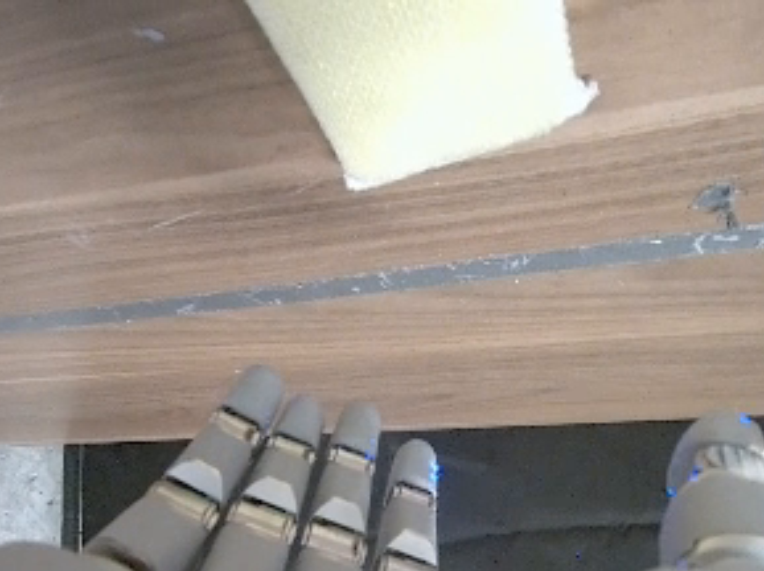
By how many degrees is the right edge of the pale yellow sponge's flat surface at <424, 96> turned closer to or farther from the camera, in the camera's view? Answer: farther from the camera by 3 degrees
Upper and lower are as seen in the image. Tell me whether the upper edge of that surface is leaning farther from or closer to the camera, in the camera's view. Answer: closer to the camera
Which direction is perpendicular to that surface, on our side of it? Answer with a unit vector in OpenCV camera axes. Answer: x=0.00, y=0.87, z=-0.49
